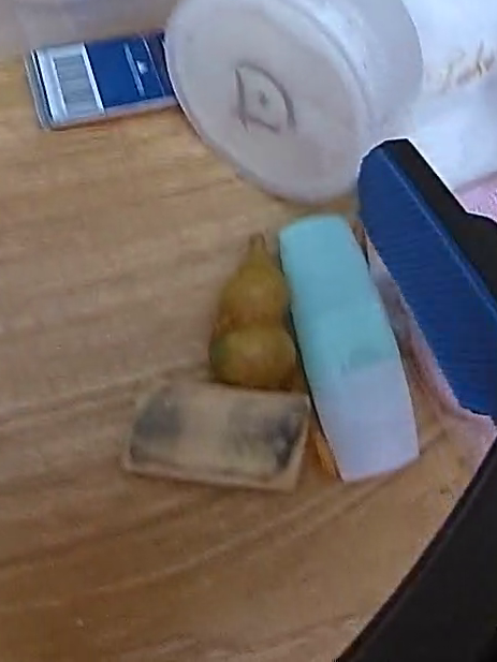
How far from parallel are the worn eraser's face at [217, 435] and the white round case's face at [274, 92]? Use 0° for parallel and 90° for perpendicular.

84 degrees.

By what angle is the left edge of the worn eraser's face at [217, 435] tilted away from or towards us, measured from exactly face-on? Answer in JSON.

{"direction": "towards", "degrees": 10}

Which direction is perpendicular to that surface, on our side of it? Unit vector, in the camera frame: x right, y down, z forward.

[0.20, -0.23, -0.95]

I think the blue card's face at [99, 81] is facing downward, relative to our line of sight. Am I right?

No.

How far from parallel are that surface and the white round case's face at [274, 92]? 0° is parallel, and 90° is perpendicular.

85 degrees.

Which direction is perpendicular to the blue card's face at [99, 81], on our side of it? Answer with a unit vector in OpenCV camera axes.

[0.25, -0.20, -0.95]

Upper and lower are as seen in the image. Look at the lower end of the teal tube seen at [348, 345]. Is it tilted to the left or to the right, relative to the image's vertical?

Right.

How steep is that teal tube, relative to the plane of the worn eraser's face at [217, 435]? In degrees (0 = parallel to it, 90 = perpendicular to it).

3 degrees.

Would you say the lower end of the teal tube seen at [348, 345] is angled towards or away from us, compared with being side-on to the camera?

Towards.

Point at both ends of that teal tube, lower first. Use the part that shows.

[380, 476] and [311, 214]

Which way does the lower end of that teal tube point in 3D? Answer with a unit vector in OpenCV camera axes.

[0.21, 0.95, -0.24]

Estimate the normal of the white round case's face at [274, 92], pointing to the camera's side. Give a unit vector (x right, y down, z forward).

[-0.60, 0.69, -0.40]

